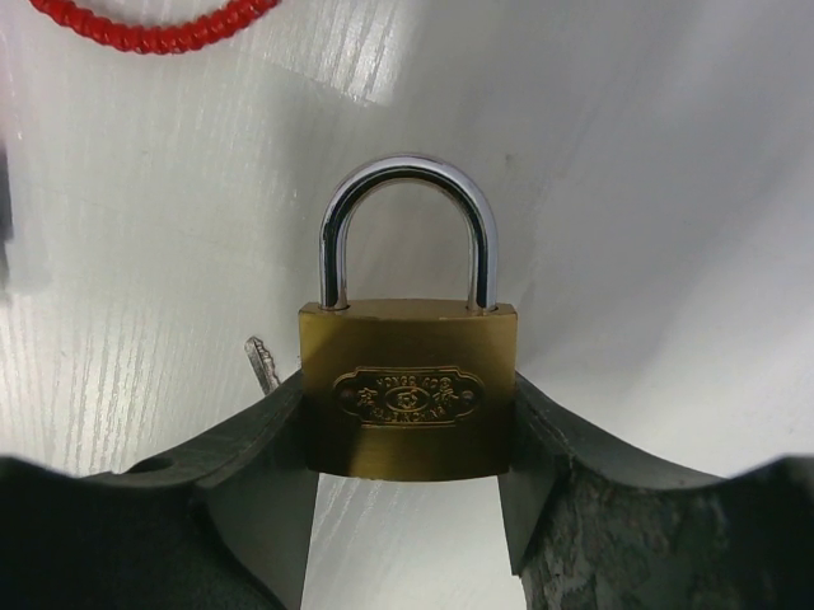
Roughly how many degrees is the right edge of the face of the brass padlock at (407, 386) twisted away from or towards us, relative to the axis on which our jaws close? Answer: 2 degrees towards us
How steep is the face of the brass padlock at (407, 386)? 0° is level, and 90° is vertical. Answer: 23 degrees
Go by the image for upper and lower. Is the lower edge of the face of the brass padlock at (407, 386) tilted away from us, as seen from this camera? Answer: Yes
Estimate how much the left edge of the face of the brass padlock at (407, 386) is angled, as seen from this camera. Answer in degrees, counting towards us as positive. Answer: -3
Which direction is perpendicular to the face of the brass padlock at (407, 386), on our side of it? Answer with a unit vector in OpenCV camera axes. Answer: x=-0.04, y=0.12, z=-0.99
